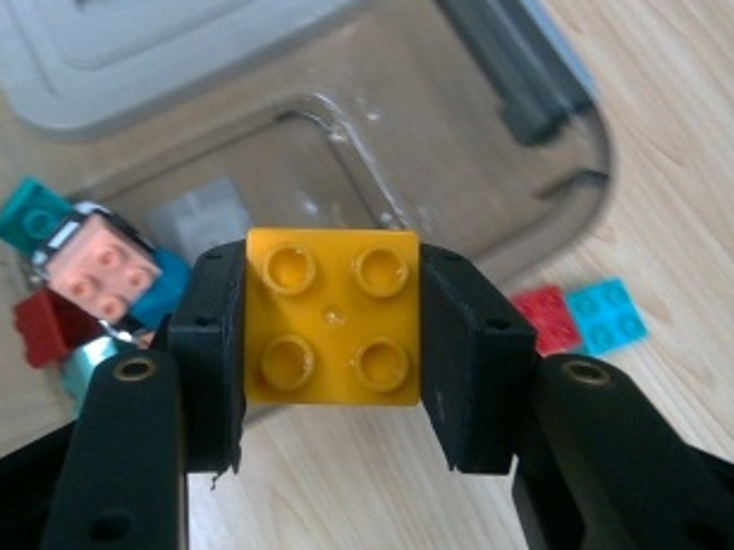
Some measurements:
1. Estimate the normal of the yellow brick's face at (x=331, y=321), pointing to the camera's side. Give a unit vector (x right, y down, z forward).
(0.14, -0.04, -0.99)
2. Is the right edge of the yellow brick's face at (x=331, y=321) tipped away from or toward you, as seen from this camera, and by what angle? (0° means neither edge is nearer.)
away by 4°
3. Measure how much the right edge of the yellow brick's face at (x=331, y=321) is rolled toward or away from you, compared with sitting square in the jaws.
toward by 2°
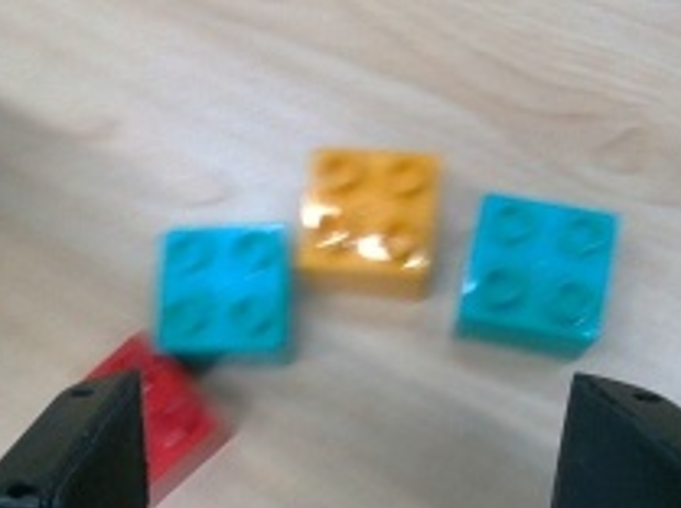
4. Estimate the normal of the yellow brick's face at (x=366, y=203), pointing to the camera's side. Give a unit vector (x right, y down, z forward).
(-0.06, -0.34, -0.94)
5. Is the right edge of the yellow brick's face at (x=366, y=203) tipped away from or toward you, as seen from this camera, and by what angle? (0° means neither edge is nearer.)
toward by 2°
